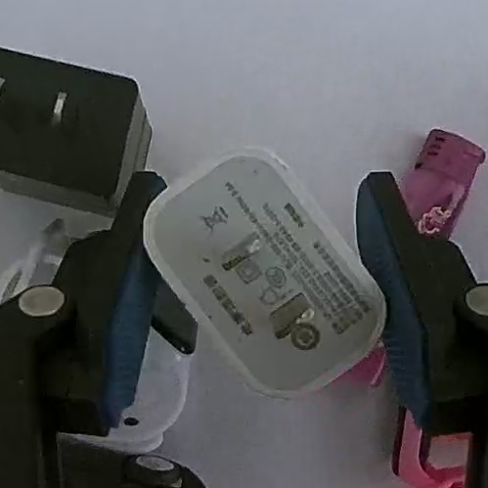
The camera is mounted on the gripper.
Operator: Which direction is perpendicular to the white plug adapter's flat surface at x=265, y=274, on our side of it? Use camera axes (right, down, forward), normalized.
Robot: (0.06, 0.06, -1.00)
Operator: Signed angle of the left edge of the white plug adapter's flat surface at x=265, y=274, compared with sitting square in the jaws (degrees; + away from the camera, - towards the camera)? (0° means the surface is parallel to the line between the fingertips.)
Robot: -4
